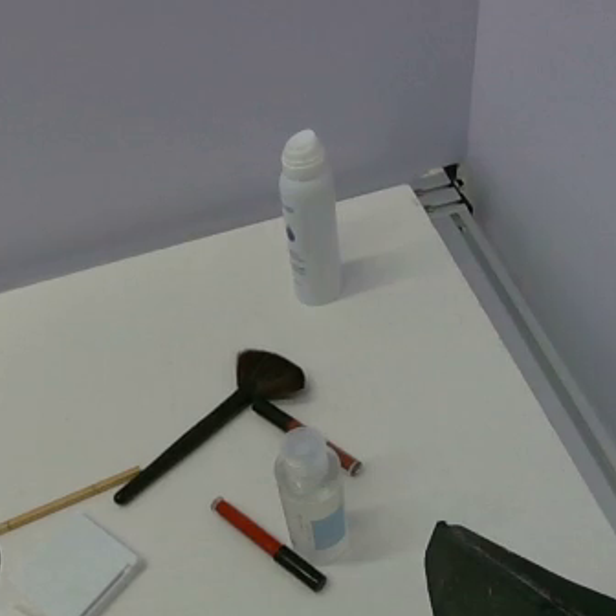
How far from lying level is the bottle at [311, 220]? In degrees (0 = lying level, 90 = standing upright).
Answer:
88 deg
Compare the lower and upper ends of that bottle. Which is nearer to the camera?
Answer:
the upper end
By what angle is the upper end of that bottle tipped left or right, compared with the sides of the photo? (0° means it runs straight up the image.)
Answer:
left by 5 deg
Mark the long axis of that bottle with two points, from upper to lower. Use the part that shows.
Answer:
[303, 131] and [318, 304]
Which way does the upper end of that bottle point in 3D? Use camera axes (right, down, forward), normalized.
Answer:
[-0.08, -0.75, -0.66]
